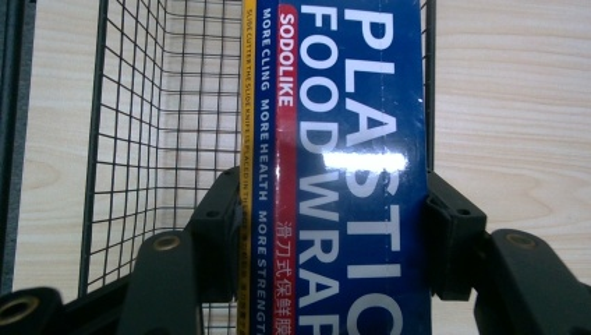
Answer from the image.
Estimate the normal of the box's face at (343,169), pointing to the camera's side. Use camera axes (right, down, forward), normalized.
(0.12, -0.13, -0.98)
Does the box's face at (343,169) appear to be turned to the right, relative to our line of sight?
yes
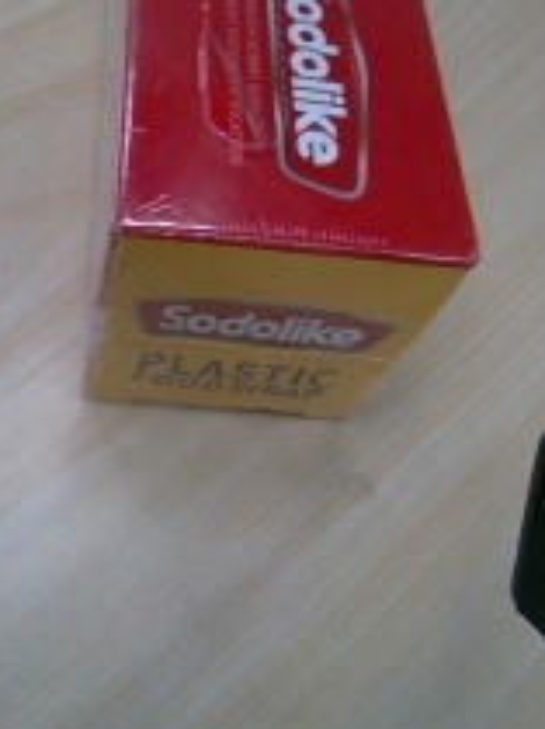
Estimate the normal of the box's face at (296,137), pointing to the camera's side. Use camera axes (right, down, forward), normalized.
(0.28, -0.45, -0.85)
